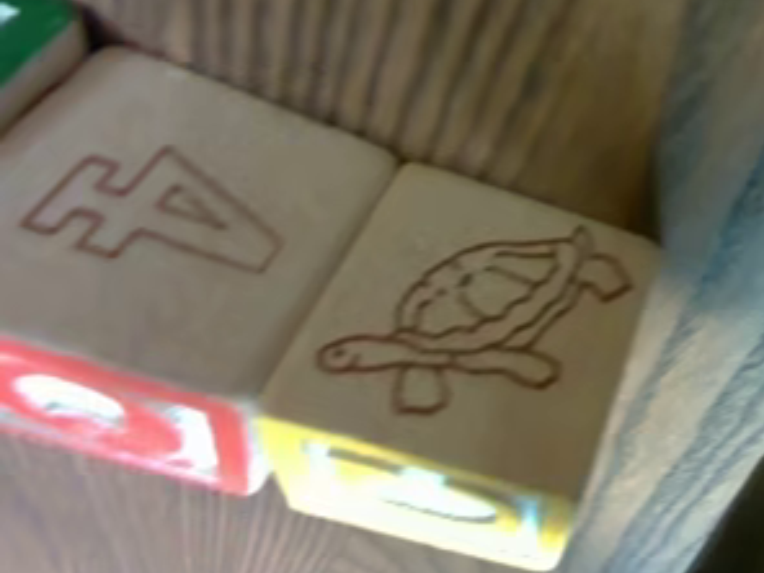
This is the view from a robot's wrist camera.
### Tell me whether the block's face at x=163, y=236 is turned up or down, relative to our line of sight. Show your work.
Normal (right, down, forward): [0.03, -0.47, -0.88]
Result: Up.

